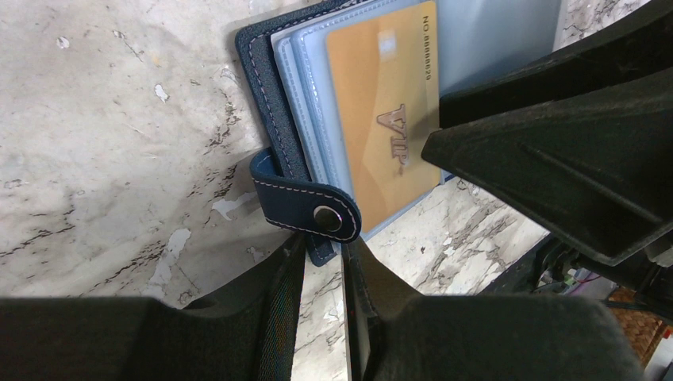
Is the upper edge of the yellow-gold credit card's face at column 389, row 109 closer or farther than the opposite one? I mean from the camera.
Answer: Closer.
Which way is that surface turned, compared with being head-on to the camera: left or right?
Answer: Right.
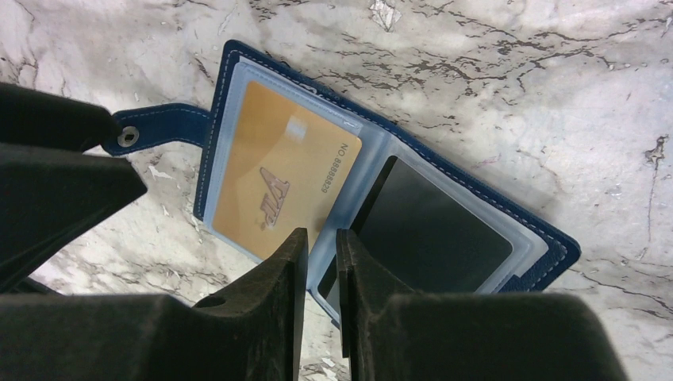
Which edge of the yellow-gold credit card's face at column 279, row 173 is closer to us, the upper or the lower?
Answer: The upper edge.
